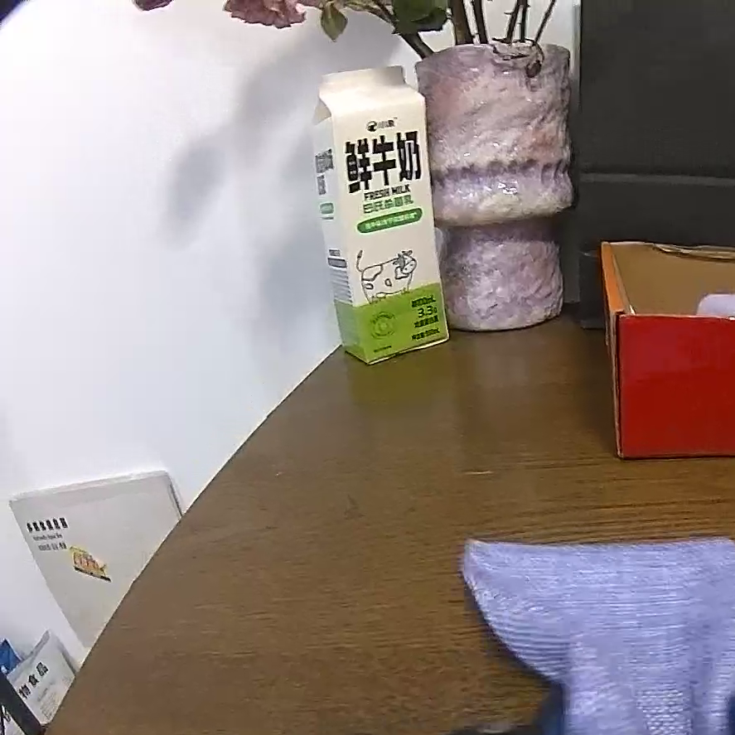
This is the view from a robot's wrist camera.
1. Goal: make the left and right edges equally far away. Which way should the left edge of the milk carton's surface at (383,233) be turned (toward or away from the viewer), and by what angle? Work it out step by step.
Normal (right, down, forward): (0.30, 0.21, -0.93)
Result: turn it 18 degrees away from the viewer
